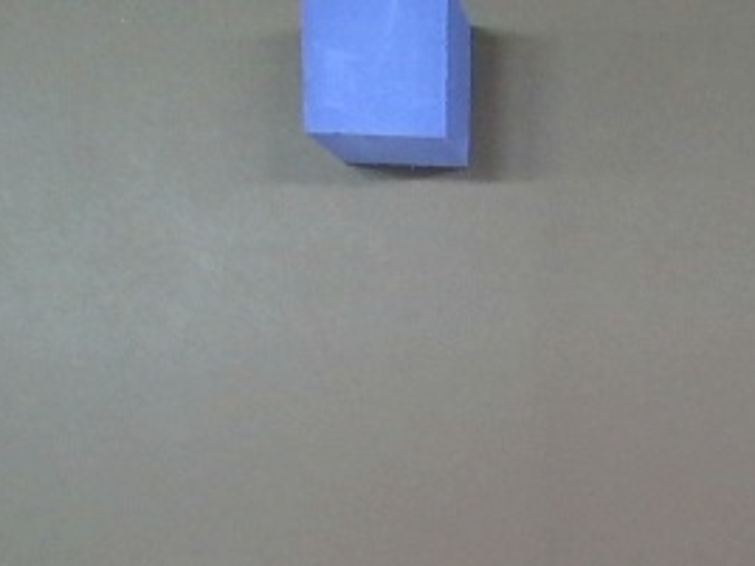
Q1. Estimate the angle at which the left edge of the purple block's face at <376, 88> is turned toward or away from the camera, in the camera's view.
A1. 13 deg away from the camera.

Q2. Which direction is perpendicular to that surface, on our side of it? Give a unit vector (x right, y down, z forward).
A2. (-0.22, -0.07, -0.97)

